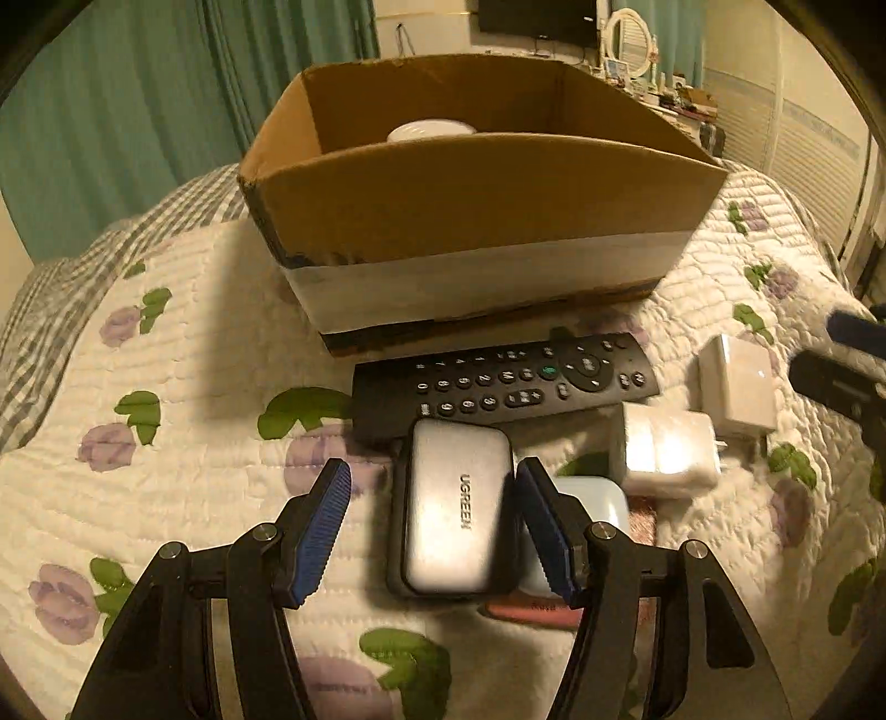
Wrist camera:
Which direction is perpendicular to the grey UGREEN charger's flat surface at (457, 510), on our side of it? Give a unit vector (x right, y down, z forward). x=0.26, y=-0.59, z=-0.77
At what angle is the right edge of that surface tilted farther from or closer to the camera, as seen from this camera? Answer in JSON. {"direction": "farther", "degrees": 18}
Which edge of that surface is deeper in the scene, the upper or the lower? Upper.
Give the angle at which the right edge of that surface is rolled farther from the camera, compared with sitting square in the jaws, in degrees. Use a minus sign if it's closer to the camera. 13
